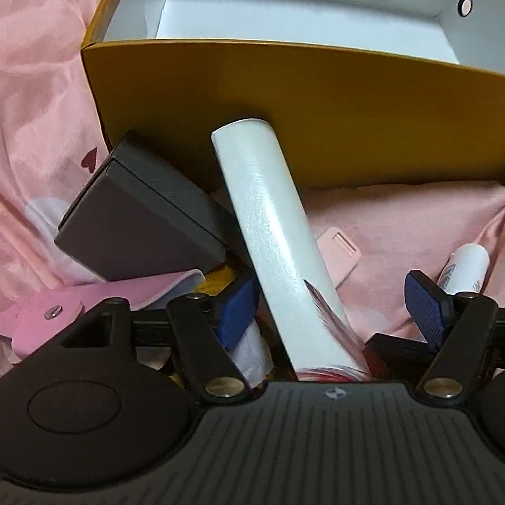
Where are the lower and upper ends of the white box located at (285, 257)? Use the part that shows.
(338, 391) and (238, 120)

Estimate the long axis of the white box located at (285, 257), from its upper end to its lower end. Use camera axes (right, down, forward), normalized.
[0.28, 0.87, -0.41]

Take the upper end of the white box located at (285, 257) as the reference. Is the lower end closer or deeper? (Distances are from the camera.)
closer

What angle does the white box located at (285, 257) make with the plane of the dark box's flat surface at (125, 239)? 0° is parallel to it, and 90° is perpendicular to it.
56 deg

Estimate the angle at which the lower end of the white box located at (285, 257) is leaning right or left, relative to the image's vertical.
20 deg right

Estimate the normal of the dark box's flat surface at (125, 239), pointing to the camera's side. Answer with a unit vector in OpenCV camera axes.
[-0.12, 0.64, -0.76]

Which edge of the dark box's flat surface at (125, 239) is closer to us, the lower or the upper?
the upper edge

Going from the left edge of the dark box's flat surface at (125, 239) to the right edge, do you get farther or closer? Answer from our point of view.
closer

